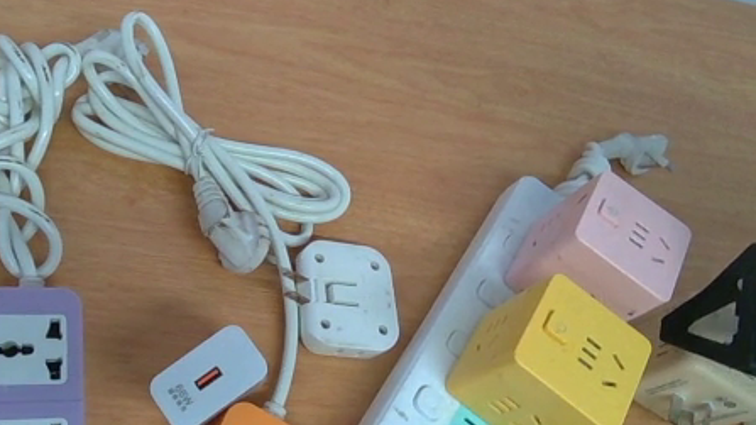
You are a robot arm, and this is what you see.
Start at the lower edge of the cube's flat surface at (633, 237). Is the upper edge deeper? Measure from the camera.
Yes.

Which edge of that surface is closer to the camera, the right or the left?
Left.

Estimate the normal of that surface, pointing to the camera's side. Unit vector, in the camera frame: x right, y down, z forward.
x=0.44, y=-0.49, z=-0.75

